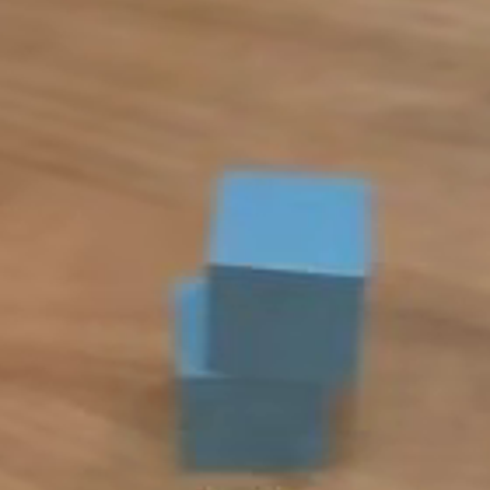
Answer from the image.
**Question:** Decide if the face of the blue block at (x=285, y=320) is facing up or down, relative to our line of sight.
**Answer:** down

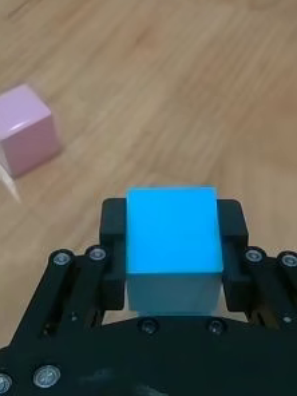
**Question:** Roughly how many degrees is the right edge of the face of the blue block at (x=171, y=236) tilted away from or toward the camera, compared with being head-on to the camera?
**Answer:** 5 deg away from the camera

